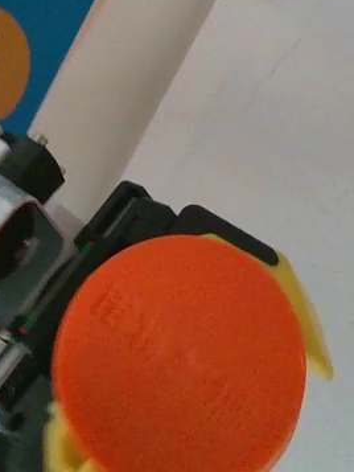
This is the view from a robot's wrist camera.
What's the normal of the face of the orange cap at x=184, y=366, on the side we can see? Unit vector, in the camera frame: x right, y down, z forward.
(-0.08, -0.30, -0.95)
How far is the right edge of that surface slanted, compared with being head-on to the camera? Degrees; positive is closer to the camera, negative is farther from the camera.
4
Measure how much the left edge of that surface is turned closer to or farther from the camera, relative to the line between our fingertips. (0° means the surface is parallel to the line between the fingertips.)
5° farther from the camera.
